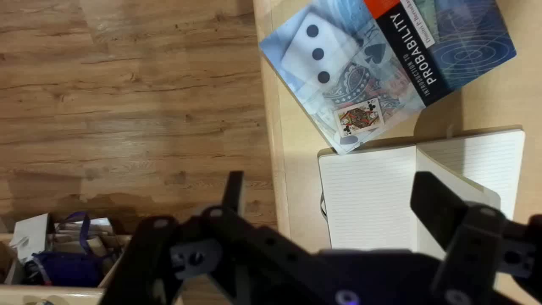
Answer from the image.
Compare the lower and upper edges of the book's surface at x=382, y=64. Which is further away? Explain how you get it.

Normal (right, down, forward): [-0.12, 0.43, -0.90]
Result: lower

